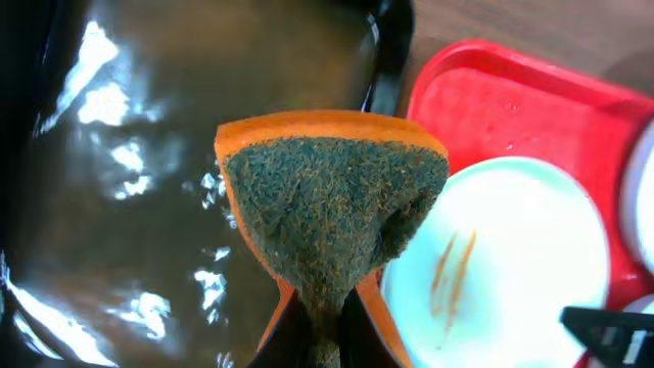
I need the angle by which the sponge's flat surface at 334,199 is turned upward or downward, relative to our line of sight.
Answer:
13° down
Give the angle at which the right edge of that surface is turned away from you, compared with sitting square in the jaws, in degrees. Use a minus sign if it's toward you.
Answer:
5
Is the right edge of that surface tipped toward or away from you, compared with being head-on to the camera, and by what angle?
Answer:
7° away
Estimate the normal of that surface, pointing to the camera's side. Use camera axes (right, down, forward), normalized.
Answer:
x=0.09, y=0.17, z=-0.98
